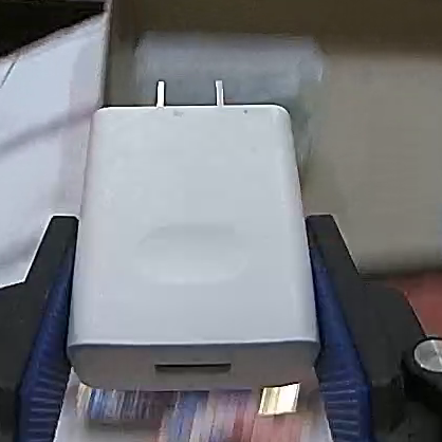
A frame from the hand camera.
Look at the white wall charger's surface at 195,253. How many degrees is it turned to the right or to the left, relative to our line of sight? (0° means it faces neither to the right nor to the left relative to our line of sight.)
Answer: 0°
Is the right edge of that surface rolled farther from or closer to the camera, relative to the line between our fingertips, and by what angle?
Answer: closer by 2°
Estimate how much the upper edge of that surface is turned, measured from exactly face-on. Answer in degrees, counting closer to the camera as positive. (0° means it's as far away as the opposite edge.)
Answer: -35
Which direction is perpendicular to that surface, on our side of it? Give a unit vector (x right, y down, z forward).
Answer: (0.02, -0.61, -0.79)
